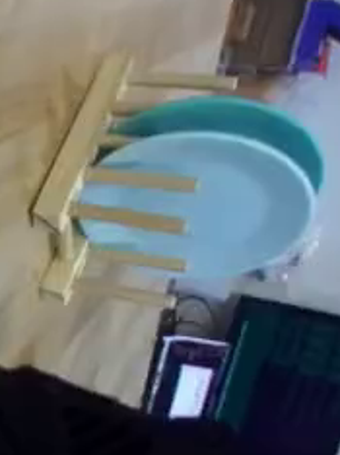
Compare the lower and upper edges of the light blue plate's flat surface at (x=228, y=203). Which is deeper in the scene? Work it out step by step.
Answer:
Normal (right, down, forward): x=-0.13, y=0.74, z=-0.66
Result: Lower.
